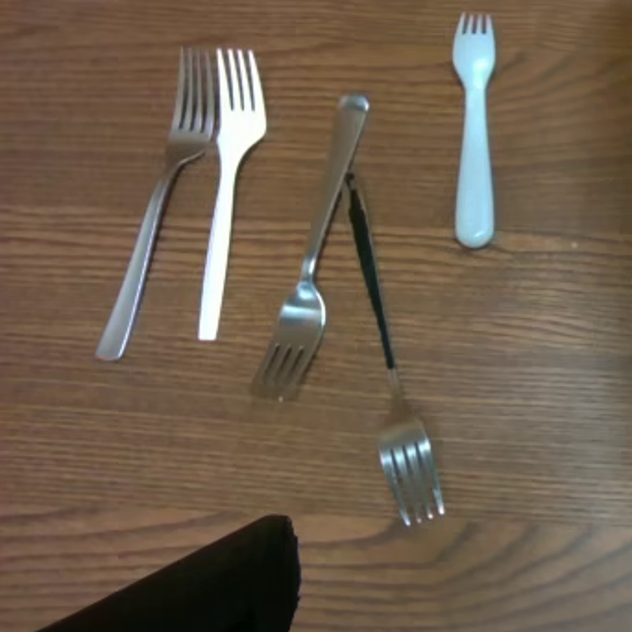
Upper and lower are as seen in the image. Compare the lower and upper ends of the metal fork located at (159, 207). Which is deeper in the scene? upper
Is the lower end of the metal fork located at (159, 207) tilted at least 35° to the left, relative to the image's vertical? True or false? false
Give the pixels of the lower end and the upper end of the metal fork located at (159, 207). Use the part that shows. (104, 359) and (214, 57)
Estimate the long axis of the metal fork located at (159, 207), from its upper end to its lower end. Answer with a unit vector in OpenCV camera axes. [-0.25, 0.95, -0.17]
